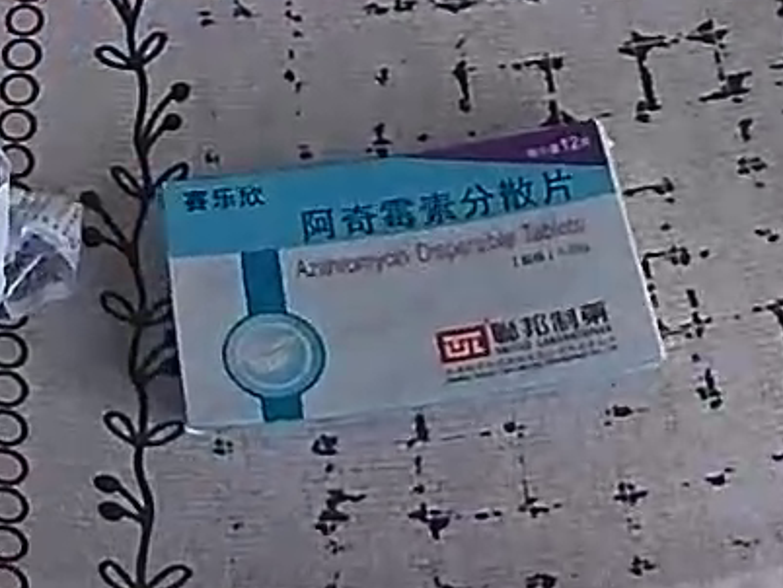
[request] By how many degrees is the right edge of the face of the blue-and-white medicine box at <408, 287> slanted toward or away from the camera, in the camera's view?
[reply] Toward the camera by 4 deg
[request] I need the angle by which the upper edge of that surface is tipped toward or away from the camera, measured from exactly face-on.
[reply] Away from the camera by 10 deg
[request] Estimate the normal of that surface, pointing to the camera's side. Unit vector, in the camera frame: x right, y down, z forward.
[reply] [-0.07, -0.16, -0.98]
